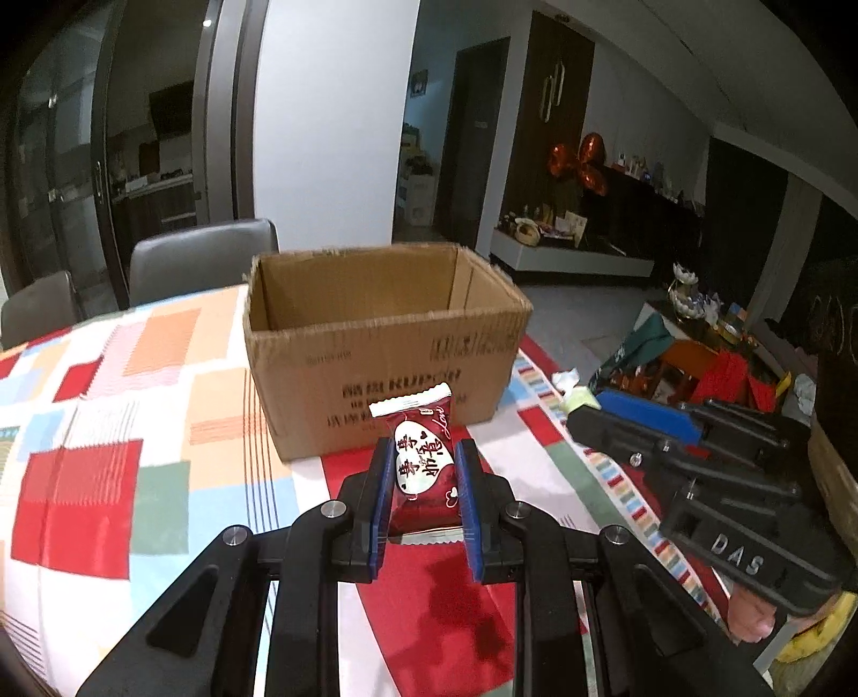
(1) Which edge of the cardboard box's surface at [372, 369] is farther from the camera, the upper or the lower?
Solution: Lower.
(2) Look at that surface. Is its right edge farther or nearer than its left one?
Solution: Farther.
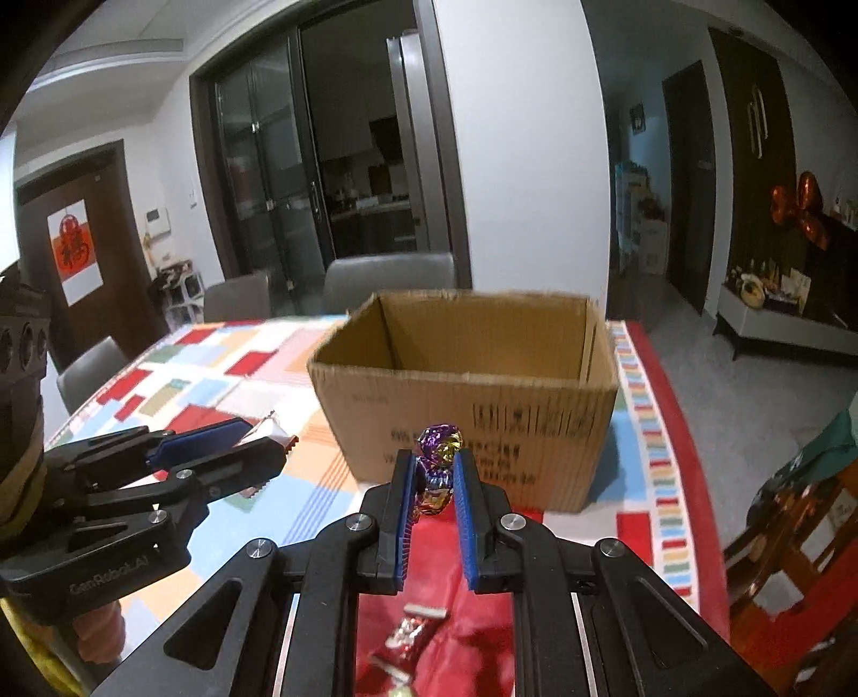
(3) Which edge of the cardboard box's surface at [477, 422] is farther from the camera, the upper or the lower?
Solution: Lower.
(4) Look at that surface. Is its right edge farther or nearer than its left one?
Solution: Nearer.
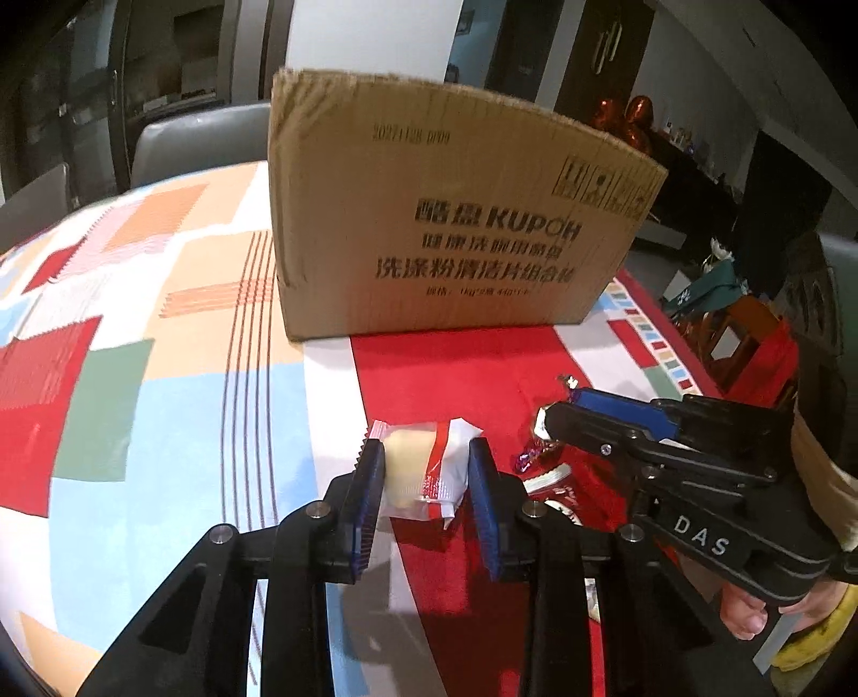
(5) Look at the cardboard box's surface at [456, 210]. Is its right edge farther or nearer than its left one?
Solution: Farther.
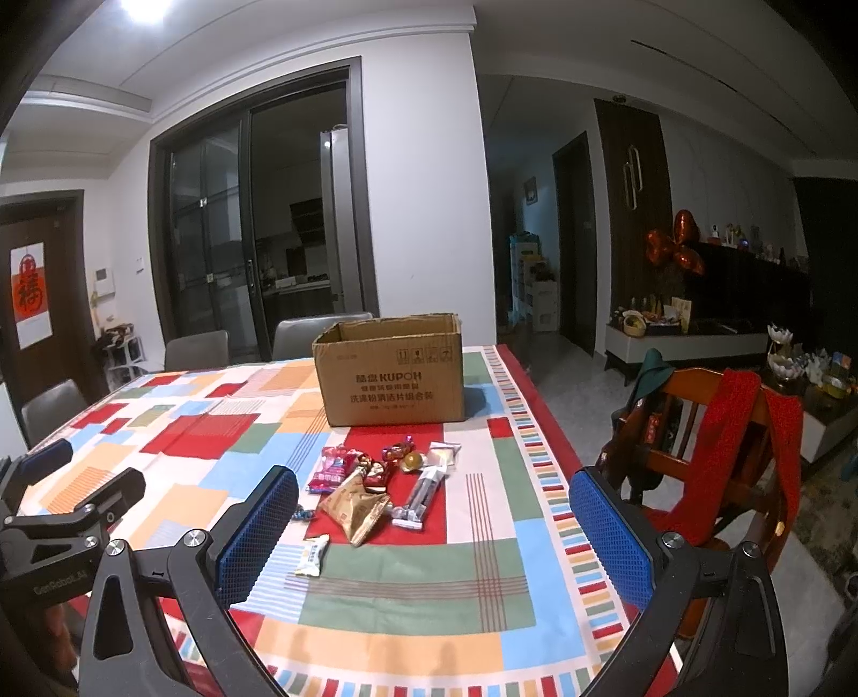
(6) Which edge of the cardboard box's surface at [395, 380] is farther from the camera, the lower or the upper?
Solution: Lower.
